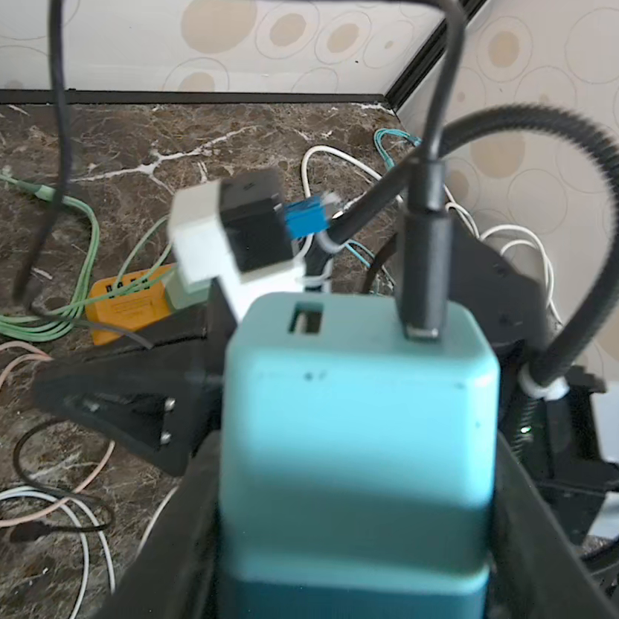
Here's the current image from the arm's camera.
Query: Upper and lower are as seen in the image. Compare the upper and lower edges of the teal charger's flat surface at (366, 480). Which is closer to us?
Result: upper
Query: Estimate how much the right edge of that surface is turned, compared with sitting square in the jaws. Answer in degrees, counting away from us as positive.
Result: 0
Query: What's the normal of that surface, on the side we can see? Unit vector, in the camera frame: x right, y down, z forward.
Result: [-0.06, 0.31, -0.95]
